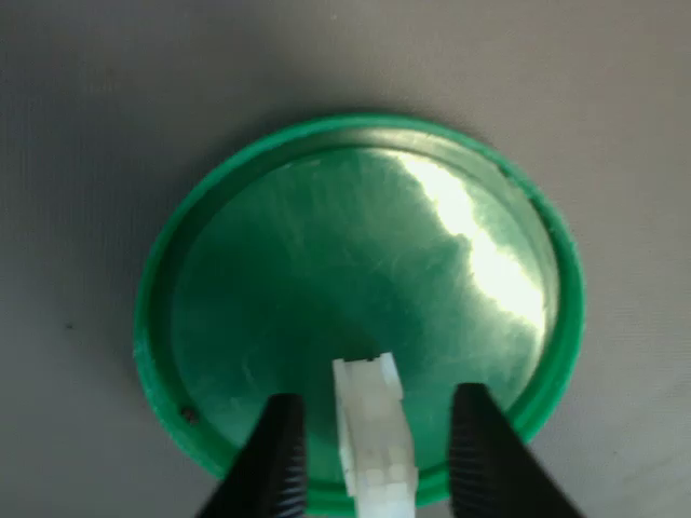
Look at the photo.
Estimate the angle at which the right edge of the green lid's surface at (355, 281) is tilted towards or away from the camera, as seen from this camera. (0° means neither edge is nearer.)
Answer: 6° away
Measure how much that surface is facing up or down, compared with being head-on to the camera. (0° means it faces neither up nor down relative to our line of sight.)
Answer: 25° down
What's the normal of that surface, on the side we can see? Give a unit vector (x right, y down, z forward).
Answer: [0.08, 0.39, -0.92]
